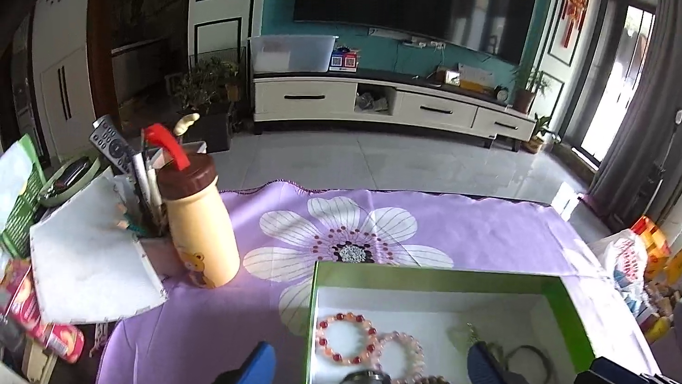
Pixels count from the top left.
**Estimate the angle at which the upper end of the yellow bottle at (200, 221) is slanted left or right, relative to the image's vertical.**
16° left

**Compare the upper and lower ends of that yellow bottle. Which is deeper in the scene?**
lower

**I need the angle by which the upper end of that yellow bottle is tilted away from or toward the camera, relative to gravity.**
6° away

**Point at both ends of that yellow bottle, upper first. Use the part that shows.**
(184, 156) and (221, 285)

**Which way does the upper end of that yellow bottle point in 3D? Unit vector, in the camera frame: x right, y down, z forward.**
x=0.04, y=-0.88, z=-0.48

